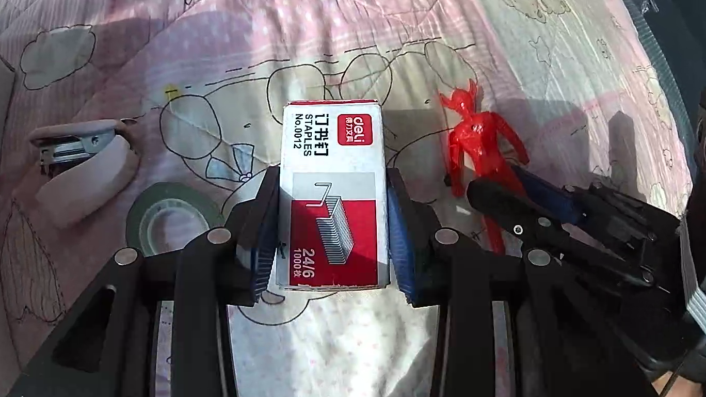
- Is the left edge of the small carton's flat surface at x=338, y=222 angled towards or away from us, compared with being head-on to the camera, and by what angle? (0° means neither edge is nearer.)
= Towards by 1°
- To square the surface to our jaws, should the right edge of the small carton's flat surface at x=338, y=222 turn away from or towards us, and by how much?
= Turn it away from us by 1°
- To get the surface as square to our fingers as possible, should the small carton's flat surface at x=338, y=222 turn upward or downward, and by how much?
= Turn it down by 40°
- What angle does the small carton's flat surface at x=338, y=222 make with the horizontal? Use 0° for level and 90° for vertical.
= 13°
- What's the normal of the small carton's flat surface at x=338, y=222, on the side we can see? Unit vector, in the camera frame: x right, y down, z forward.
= (0.06, -0.10, -0.99)
